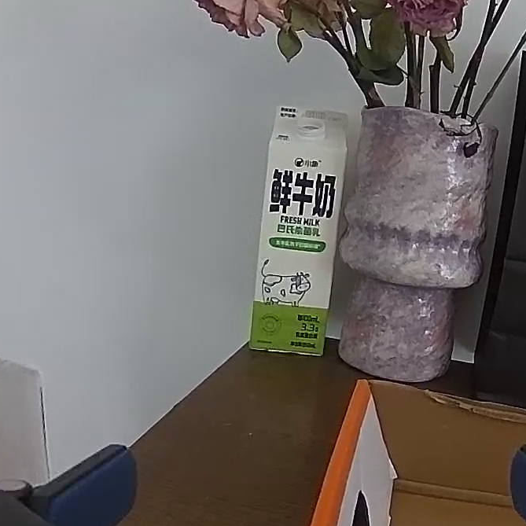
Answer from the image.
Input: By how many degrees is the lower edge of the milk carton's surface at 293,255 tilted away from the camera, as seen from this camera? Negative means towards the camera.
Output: 10
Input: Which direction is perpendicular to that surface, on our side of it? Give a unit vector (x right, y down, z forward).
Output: (-0.09, 0.18, -0.98)
